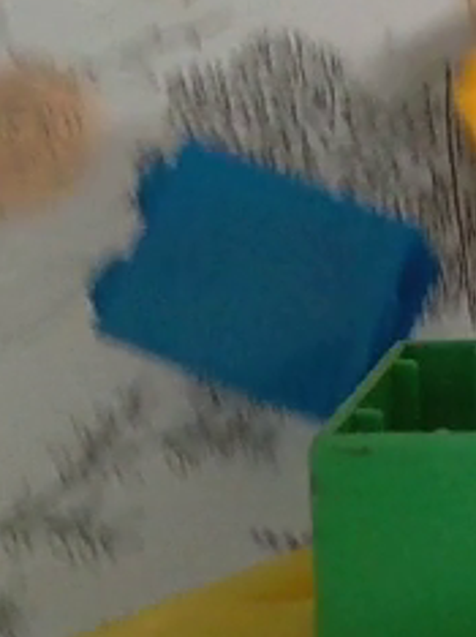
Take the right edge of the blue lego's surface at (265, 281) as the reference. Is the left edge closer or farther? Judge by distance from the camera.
farther
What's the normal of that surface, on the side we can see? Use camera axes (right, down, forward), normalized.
(-0.29, -0.12, -0.95)
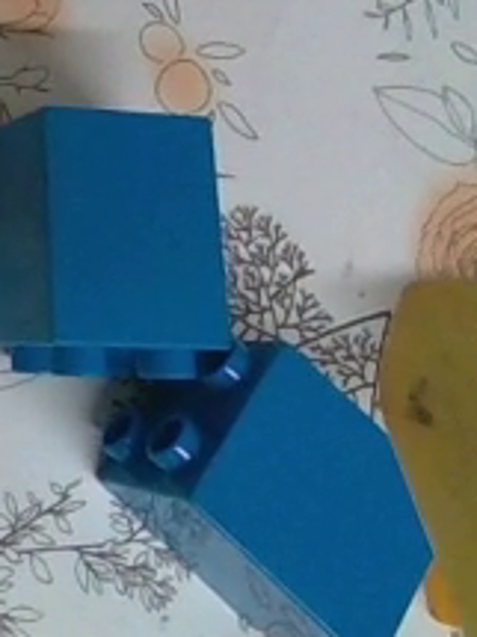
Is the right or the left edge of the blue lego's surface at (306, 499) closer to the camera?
left
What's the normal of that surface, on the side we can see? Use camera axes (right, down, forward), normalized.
(0.51, -0.03, -0.86)
